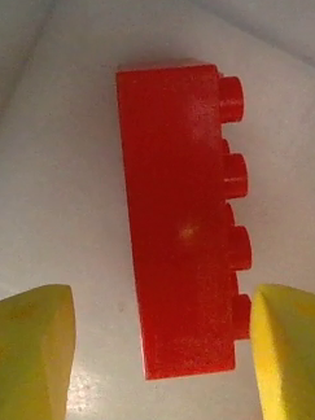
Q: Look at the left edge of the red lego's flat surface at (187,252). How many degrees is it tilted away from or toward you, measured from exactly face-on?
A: 6° toward me.
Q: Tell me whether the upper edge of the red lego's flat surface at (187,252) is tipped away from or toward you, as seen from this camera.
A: Toward me.
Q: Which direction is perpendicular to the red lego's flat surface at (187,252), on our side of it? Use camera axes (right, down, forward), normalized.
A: x=0.03, y=0.33, z=-0.94
